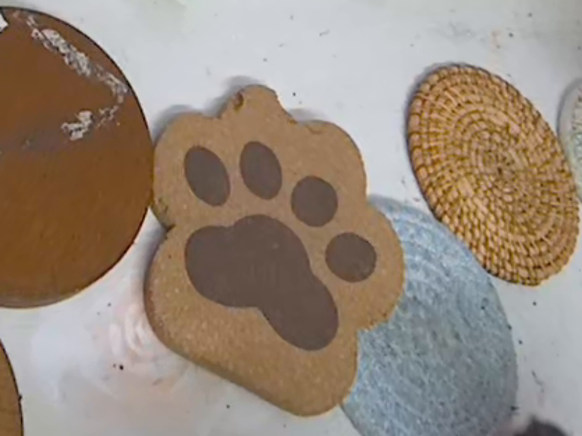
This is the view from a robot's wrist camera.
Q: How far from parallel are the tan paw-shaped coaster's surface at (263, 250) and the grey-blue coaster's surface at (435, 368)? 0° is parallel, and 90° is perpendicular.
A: 6°.
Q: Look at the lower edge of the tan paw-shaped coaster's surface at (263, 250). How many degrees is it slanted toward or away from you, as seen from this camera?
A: 22° toward me.
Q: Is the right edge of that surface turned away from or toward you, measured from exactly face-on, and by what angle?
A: 28° away from me.
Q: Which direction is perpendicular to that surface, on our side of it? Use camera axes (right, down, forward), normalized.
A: x=0.47, y=-0.36, z=-0.81
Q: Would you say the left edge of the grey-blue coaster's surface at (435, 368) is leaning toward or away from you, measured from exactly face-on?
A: Toward me.
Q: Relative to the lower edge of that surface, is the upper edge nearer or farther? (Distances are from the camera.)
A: Farther.
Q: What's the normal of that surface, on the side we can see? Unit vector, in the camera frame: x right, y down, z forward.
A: x=0.55, y=-0.30, z=-0.78
